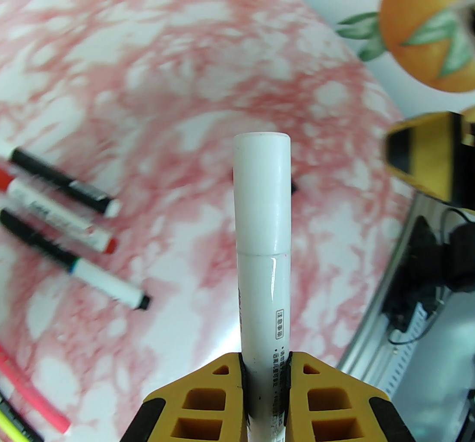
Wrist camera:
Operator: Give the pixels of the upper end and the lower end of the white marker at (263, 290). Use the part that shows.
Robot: (262, 132) and (264, 441)
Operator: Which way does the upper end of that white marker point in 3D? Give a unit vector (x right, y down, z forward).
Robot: x=-0.02, y=-0.99, z=-0.12
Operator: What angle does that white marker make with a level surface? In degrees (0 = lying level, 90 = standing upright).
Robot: 19 deg
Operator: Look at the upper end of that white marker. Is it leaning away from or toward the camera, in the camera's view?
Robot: Toward the camera
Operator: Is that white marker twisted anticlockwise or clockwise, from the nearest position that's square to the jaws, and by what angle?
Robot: 1 deg anticlockwise
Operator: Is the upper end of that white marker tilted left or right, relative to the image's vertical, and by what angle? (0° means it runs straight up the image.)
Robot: 0 deg
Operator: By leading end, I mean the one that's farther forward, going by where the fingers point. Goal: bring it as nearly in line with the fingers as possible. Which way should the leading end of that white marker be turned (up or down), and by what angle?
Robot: Turn it 70 deg down
